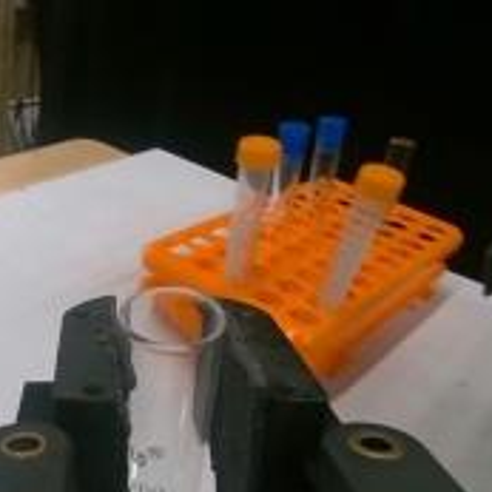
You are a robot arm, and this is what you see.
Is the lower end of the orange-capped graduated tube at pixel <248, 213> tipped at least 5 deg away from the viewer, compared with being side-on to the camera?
Yes.
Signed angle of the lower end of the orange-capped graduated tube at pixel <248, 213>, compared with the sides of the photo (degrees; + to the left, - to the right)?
11
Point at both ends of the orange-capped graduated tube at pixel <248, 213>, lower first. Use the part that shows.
<235, 285> and <262, 136>
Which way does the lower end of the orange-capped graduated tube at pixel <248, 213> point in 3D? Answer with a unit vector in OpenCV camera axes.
(-0.15, 0.88, 0.45)
